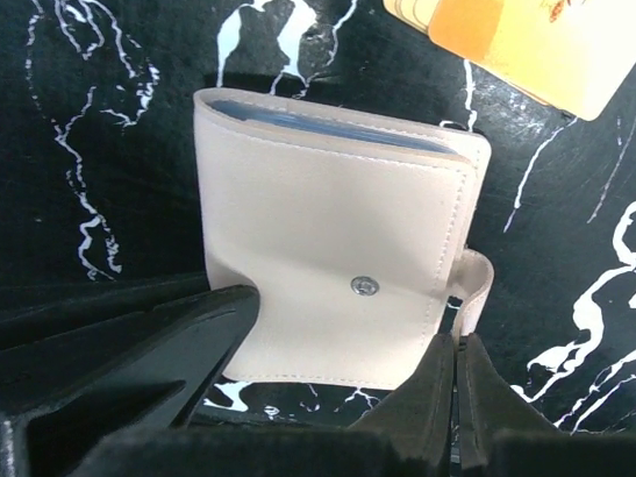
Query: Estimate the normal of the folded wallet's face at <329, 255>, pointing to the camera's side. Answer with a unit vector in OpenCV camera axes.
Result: x=-0.16, y=0.59, z=-0.79
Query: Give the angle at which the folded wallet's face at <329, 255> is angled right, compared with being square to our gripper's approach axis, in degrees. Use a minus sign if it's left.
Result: 2
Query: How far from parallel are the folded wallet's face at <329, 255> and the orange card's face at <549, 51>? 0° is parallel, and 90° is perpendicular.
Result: 4 degrees
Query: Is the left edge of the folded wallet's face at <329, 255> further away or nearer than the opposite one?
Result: Further away
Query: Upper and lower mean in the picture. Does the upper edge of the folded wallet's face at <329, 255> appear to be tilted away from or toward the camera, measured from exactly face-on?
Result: Toward the camera
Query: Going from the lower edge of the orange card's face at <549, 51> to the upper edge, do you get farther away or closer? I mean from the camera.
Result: Closer
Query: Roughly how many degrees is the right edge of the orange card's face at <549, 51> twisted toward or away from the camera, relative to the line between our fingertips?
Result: 6 degrees away from the camera
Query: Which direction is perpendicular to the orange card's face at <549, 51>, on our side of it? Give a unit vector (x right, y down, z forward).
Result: x=-0.10, y=0.59, z=-0.80
